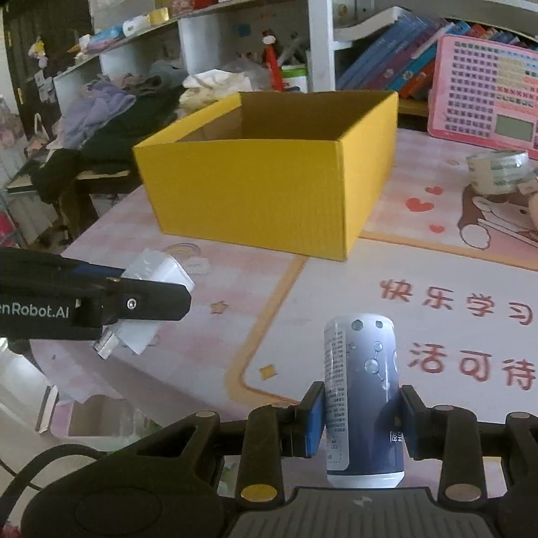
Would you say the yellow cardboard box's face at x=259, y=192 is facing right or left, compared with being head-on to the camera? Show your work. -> Normal (right, down, forward): [-0.45, 0.64, -0.62]
Result: left
